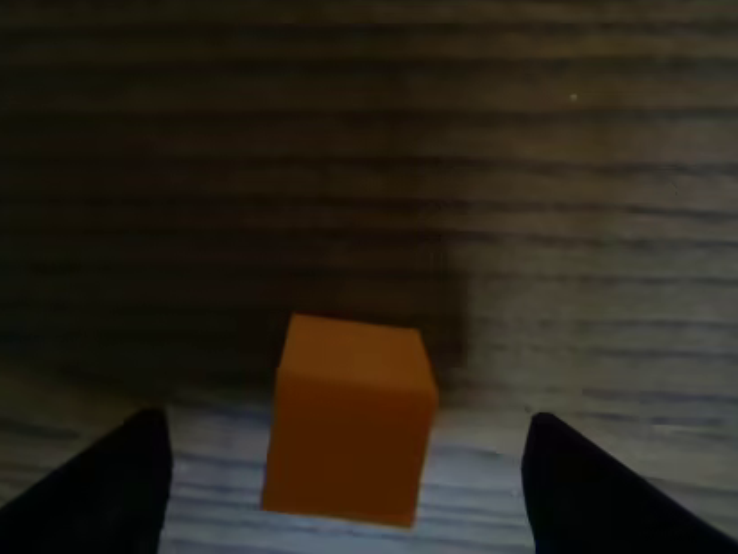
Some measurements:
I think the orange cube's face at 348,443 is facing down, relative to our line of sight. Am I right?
Yes.
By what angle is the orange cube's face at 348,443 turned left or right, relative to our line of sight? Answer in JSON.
{"direction": "right", "degrees": 1}
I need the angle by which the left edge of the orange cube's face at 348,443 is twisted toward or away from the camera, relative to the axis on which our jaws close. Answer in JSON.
{"direction": "toward", "degrees": 4}
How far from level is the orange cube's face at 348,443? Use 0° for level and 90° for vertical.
5°.
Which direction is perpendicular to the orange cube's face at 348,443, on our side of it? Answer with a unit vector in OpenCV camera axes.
[0.06, 0.20, -0.98]
